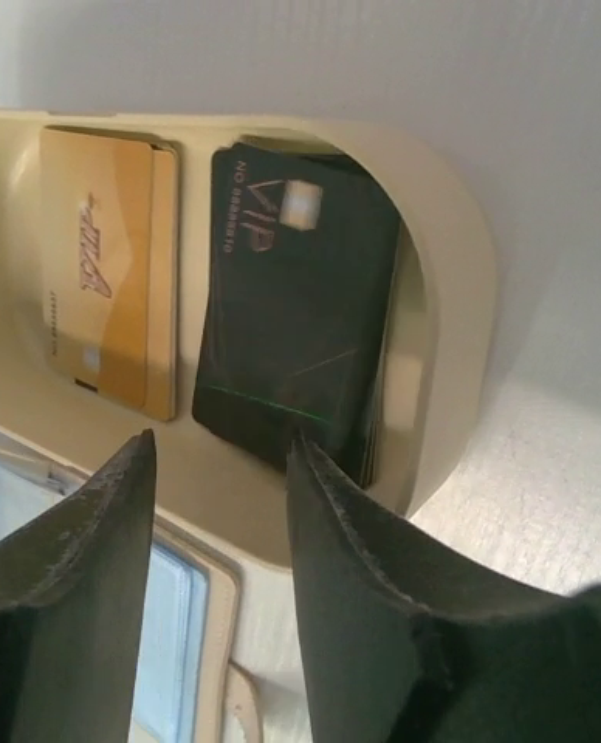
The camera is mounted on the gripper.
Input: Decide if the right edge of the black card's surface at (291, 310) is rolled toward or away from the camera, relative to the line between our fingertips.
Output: Toward
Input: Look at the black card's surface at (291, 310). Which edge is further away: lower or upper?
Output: Lower
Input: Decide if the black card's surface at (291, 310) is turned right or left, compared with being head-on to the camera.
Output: Left
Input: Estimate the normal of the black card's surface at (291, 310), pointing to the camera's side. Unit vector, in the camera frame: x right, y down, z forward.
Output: x=-0.55, y=0.24, z=-0.80
